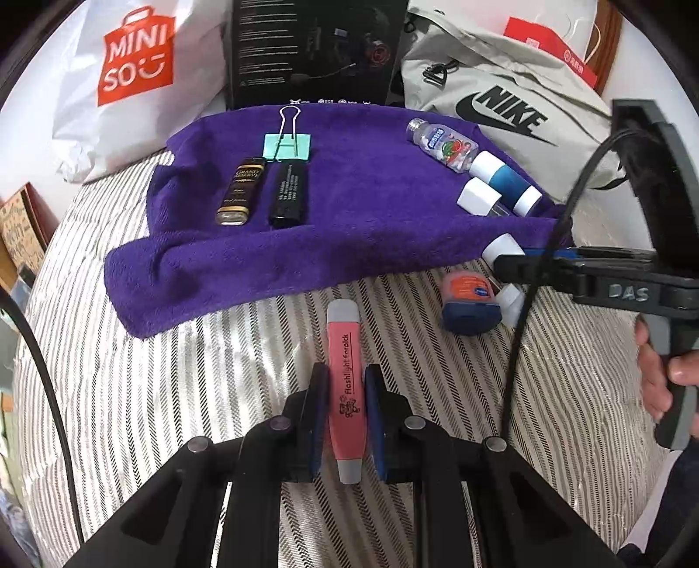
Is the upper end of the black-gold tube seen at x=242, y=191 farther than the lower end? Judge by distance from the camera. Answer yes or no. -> yes
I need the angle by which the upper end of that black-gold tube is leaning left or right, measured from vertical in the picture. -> right by 22°
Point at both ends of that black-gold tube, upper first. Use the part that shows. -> x=258, y=155 and x=229, y=228
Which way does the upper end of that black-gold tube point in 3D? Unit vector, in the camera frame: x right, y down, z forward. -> x=-0.03, y=-0.84, z=0.55
